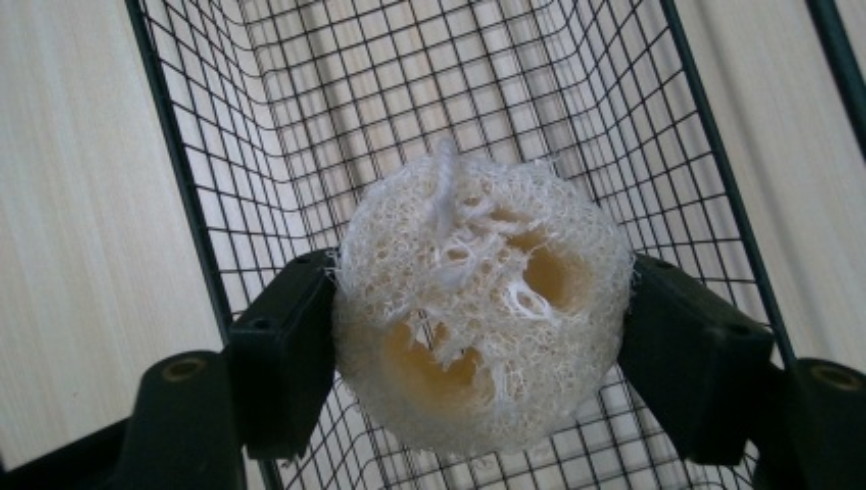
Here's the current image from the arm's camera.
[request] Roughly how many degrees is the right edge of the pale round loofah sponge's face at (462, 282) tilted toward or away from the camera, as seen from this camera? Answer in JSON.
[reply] {"direction": "away", "degrees": 5}
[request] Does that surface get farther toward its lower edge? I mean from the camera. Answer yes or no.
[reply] yes
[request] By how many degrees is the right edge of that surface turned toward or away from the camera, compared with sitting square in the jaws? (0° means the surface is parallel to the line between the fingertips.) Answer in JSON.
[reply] {"direction": "away", "degrees": 1}
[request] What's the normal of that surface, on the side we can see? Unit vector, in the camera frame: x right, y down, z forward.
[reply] (0.02, 0.19, -0.98)
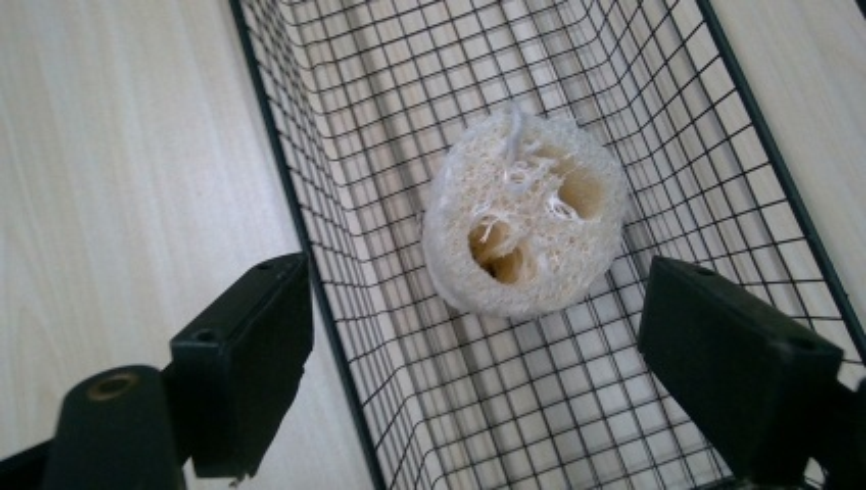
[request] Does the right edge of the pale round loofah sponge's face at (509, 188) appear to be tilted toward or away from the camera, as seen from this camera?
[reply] away
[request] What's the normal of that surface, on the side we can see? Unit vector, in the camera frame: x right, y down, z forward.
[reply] (0.10, 0.10, -0.99)
